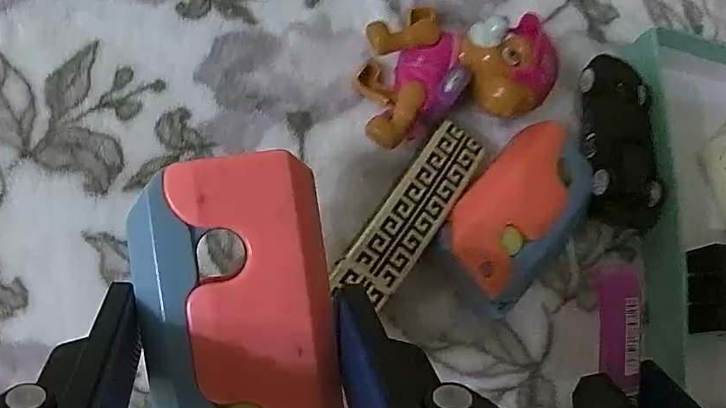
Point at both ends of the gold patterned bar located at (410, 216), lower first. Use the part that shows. (350, 300) and (466, 130)
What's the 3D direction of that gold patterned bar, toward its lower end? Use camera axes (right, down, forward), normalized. x=-0.56, y=0.76, z=-0.32
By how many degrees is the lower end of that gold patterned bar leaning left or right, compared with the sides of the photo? 34° left
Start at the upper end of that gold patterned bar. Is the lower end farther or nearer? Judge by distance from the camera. nearer
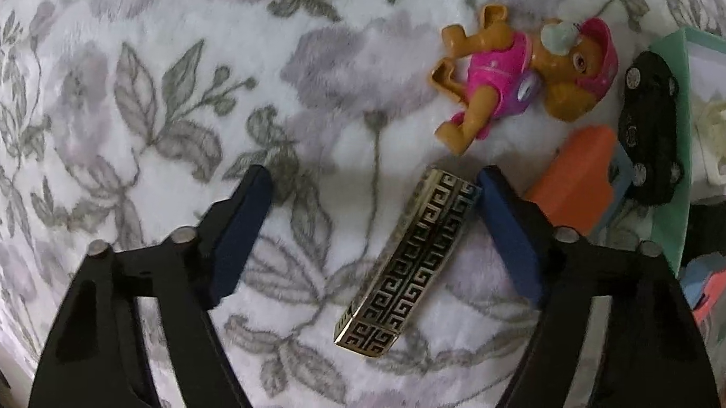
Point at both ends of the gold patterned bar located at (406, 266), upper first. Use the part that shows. (453, 174) and (352, 353)
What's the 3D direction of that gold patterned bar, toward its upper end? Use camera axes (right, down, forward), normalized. x=0.45, y=-0.89, z=-0.11
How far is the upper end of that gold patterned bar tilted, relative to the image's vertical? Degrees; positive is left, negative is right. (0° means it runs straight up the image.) -30
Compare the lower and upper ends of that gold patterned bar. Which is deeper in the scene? the lower end
